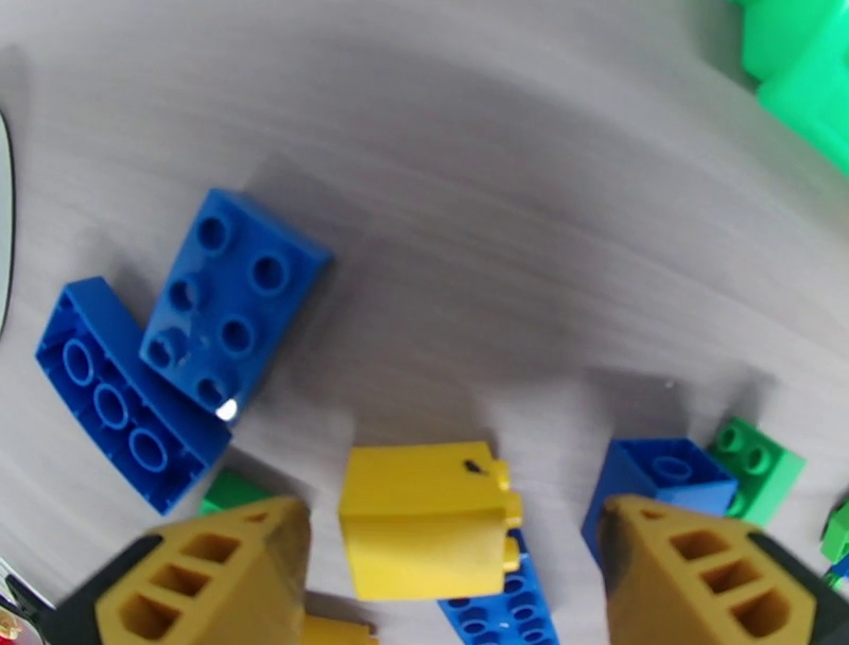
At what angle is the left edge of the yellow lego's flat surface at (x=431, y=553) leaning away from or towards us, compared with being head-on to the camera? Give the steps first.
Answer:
Normal (right, down, forward): x=0.03, y=0.20, z=-0.98
Result: Towards us by 4 deg.
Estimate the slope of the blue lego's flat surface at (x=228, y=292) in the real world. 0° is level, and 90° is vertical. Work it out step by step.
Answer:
Normal (right, down, forward): x=0.11, y=0.21, z=-0.97
Up: x=0.03, y=0.22, z=-0.97
Result: 5 deg.
